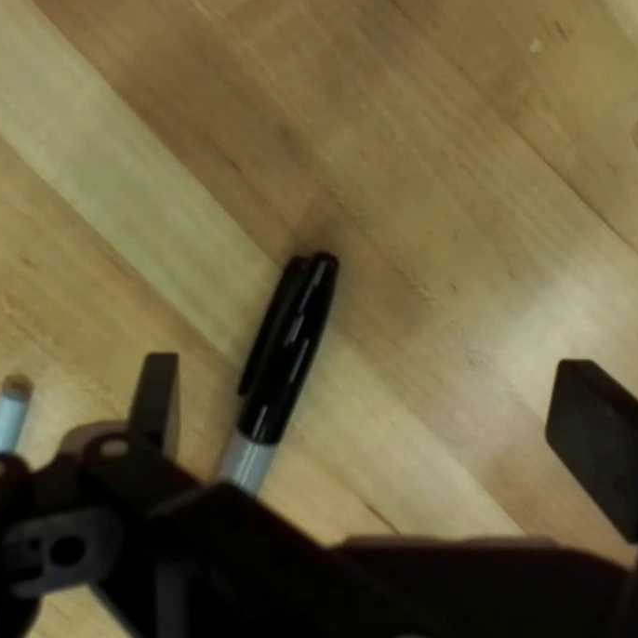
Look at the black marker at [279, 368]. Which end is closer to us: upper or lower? Upper
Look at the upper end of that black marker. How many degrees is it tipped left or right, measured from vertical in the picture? Right by 18°
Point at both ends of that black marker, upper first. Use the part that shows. [317, 249] and [239, 491]
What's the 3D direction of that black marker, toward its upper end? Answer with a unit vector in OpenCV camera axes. (0.31, -0.95, -0.10)
